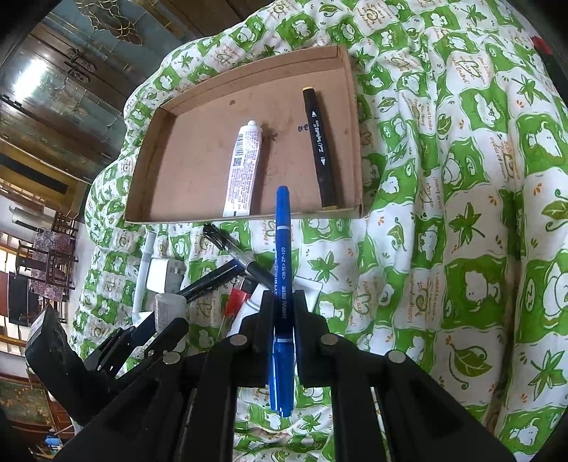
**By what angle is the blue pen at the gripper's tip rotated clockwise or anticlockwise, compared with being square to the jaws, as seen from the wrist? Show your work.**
Ends: upper (283, 186); lower (283, 417)
Axis, lower to upper (right, down, forward): x=0.00, y=-0.96, z=0.29
Fingers: x=0.00, y=-0.22, z=0.98
Result: 0 degrees

